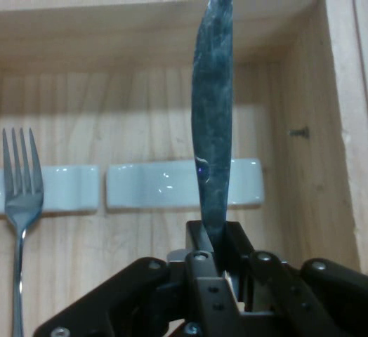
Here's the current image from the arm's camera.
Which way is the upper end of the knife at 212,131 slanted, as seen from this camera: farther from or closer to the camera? closer
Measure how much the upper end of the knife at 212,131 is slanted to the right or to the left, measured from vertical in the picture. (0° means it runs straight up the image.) 0°
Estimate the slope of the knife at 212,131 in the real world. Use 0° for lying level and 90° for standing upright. 25°
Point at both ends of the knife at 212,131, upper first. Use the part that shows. 212,0 and 213,255
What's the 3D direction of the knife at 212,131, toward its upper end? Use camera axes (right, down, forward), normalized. (-0.02, -0.97, -0.22)
